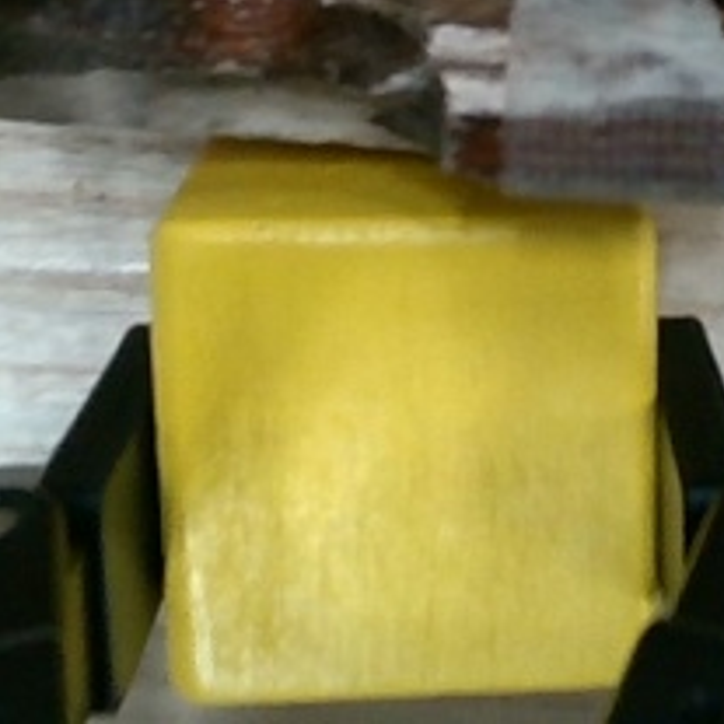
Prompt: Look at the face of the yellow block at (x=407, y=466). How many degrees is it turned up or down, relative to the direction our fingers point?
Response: 5 degrees up

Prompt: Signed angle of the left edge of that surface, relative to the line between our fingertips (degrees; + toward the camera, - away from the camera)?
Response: 3

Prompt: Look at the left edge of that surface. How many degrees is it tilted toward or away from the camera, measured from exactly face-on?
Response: 1 degree away

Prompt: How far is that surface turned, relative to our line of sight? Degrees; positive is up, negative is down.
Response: -25

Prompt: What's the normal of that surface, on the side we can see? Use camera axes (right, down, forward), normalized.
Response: x=-0.05, y=0.36, z=-0.93

